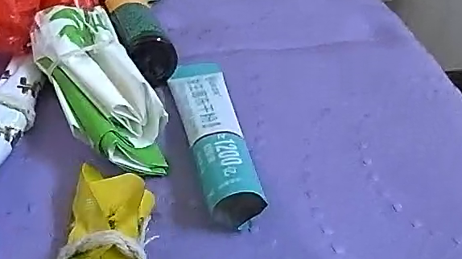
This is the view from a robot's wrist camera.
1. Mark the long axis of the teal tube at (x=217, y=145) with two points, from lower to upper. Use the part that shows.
(x=244, y=226) and (x=188, y=64)
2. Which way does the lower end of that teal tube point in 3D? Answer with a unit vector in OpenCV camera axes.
(0.22, 0.55, -0.80)
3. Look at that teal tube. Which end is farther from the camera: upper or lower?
The upper end.
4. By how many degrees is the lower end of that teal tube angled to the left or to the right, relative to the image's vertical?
19 degrees to the right.
